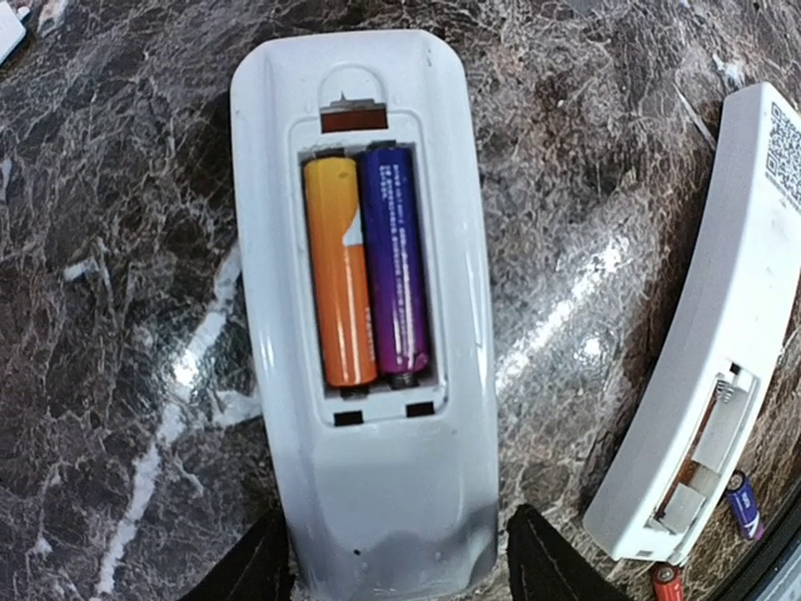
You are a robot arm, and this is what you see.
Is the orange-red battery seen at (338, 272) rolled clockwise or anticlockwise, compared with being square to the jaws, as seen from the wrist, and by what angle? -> anticlockwise by 5 degrees
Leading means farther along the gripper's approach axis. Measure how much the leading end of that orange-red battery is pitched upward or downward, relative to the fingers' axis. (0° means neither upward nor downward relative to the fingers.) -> upward by 71 degrees
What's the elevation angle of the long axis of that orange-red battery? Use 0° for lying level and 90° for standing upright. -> 1 degree
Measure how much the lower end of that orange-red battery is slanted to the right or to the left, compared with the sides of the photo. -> to the right by 6 degrees
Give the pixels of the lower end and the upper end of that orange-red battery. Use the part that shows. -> (351, 386) and (327, 157)
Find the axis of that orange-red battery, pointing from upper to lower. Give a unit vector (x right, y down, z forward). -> x=0.10, y=0.99, z=0.08
